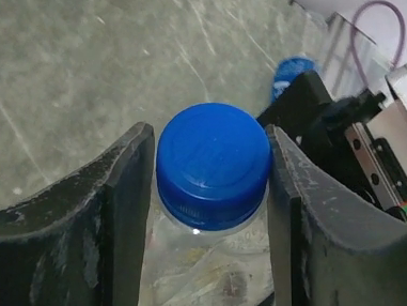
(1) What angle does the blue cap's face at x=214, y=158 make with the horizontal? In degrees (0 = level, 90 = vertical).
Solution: 29°
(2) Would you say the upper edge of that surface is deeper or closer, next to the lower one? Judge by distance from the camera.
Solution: Deeper
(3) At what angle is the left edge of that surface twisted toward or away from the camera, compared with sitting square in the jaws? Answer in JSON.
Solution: {"direction": "toward", "degrees": 1}
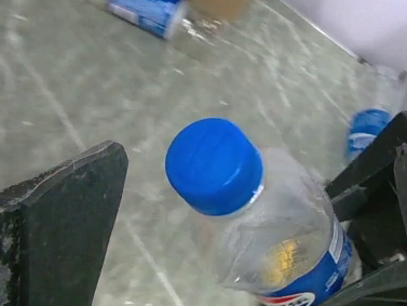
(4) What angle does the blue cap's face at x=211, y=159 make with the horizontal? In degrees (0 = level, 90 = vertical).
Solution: 32°
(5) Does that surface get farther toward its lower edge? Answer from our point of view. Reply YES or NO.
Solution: NO
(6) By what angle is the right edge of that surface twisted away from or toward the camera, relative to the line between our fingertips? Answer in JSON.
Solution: {"direction": "toward", "degrees": 5}
